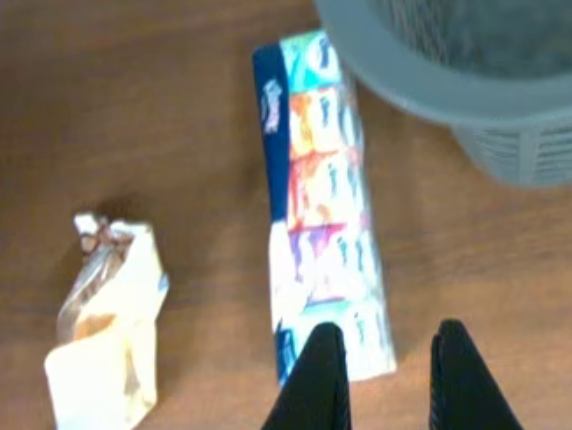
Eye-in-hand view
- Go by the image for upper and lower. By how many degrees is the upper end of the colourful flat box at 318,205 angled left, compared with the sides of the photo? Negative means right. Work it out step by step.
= Ends: upper 299,32; lower 338,384
Result: 6
